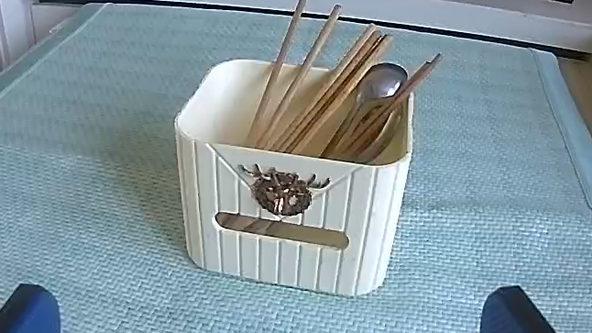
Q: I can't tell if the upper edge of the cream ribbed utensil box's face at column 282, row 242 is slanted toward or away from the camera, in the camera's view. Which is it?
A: Toward the camera
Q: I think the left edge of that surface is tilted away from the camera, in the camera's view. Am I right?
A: Yes
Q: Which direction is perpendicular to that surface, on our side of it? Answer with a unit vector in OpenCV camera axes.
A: x=-0.19, y=0.59, z=-0.79
